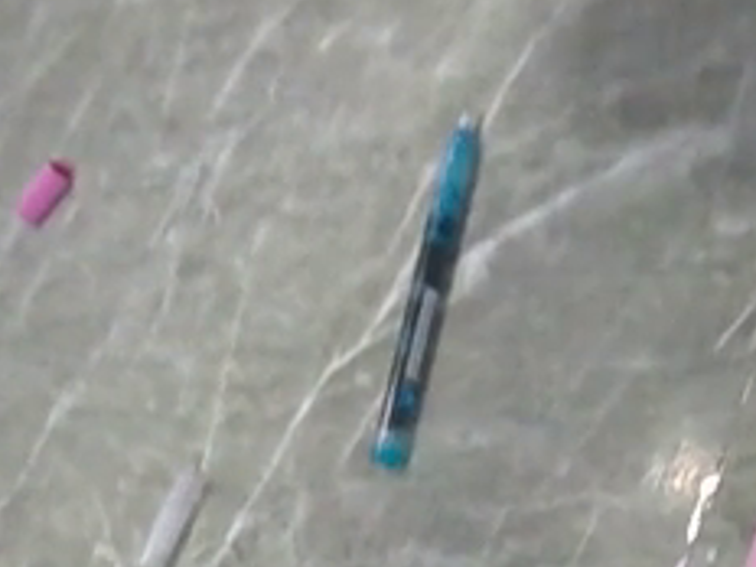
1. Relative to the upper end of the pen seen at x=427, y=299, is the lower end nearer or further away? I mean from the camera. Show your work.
Ends: lower x=386, y=468; upper x=471, y=118
Axis, upper to lower (right, down, forward): (-0.24, 0.93, -0.28)
Result: nearer
